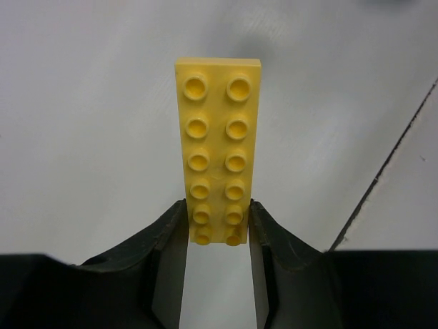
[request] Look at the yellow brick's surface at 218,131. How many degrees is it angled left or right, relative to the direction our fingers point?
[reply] 3° left
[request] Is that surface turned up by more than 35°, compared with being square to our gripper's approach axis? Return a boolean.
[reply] false
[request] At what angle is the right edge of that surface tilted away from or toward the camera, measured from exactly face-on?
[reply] 5° toward
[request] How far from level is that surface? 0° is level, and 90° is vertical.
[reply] 31°
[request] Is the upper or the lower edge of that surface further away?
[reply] lower
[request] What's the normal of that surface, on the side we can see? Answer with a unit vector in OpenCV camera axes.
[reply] x=-0.08, y=0.53, z=-0.84
